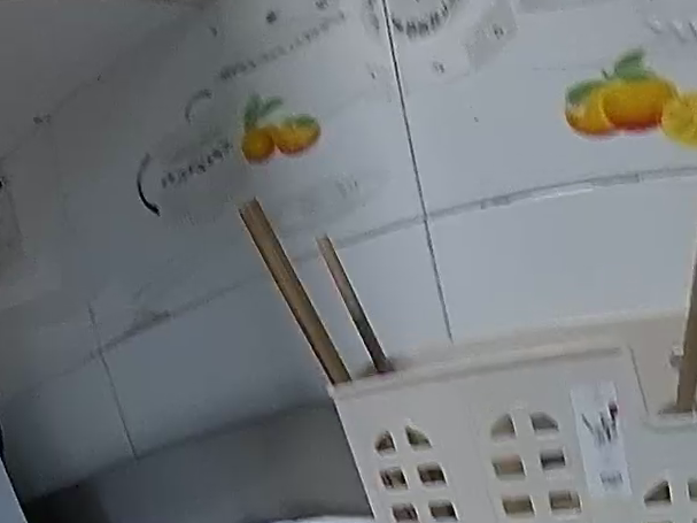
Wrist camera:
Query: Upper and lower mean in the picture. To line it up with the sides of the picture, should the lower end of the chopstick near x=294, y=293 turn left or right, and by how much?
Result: Turn it 28° left.
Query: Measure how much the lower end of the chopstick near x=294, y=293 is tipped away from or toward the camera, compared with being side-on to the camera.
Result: 4° toward the camera.
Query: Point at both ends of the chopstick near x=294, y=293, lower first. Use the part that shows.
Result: x=343, y=384 and x=246, y=202
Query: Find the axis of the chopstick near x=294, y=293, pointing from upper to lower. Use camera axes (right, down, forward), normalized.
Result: x=0.46, y=0.88, z=-0.08
